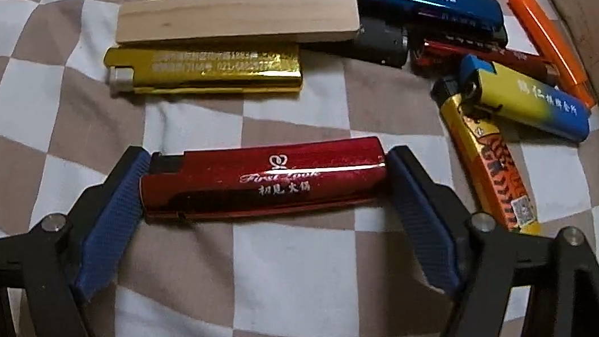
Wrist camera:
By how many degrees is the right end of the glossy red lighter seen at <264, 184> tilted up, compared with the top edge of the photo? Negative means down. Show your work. Ends: right <387, 164>; left <139, 193>
Result: 7
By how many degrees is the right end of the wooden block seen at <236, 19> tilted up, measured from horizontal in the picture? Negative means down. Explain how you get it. Ends: right <359, 16>; left <114, 25>
Result: 2
